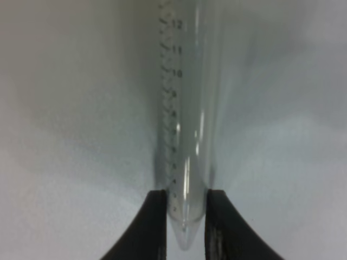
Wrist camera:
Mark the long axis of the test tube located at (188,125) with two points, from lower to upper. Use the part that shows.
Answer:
(182,249) and (195,0)
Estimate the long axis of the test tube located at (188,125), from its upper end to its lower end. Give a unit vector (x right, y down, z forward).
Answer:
(-0.03, 0.90, 0.44)
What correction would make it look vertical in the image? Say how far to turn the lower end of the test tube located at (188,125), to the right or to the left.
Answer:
Turn it to the right by 3 degrees.
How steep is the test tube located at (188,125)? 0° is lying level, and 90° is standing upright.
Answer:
3 degrees.
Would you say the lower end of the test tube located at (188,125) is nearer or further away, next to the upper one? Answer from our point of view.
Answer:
Further away.
